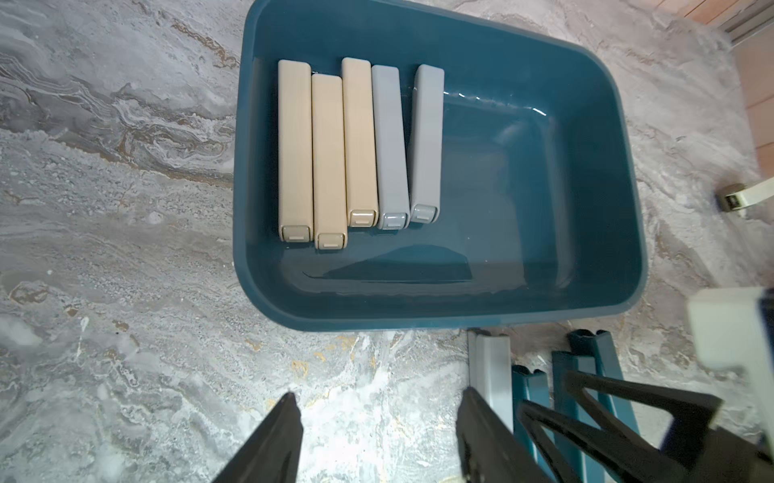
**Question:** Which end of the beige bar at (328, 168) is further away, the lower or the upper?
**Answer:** the upper end

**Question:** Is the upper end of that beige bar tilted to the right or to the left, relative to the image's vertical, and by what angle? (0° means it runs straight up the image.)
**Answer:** 1° to the left

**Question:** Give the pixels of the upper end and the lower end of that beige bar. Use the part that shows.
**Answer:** (327, 74) and (330, 249)

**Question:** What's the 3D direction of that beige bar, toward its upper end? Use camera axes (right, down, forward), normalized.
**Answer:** (-0.05, -0.98, 0.17)

